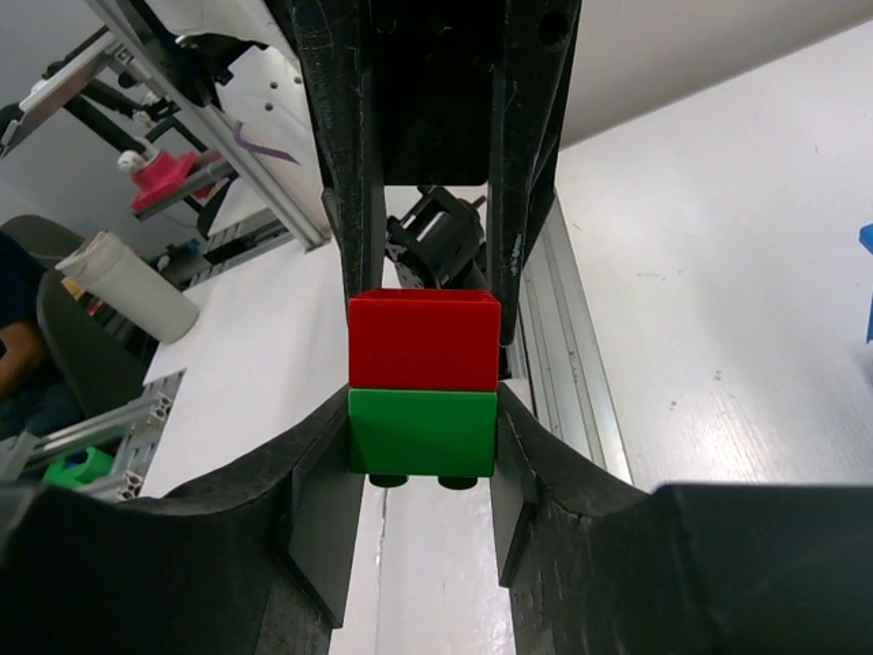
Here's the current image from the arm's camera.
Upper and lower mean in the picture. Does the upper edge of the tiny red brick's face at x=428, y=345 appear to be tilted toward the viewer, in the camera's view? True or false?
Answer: true
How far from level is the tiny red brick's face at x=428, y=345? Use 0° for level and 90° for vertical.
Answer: 56°
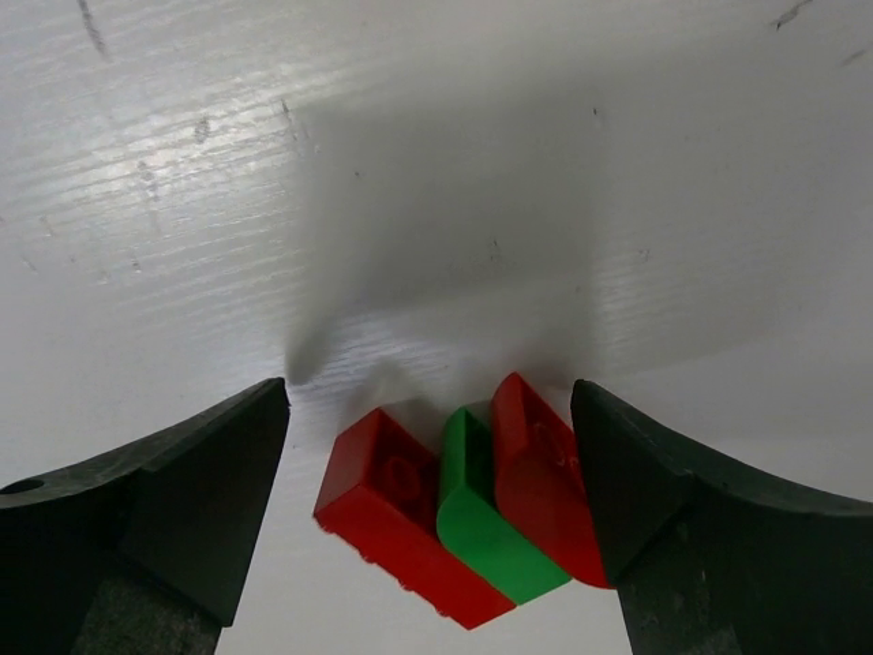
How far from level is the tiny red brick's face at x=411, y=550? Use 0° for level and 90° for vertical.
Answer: 2°
